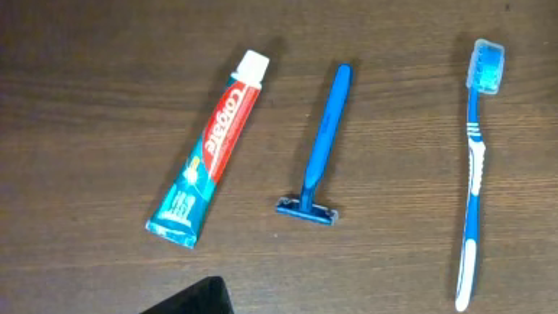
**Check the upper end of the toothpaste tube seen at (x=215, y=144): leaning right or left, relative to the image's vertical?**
Right.

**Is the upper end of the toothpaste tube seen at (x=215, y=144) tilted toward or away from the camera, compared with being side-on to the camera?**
Toward.

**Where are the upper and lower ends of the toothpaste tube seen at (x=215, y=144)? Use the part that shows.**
(x=258, y=54) and (x=168, y=242)

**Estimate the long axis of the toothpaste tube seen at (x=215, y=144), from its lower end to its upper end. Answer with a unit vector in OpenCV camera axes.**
x=0.40, y=-0.91, z=-0.14

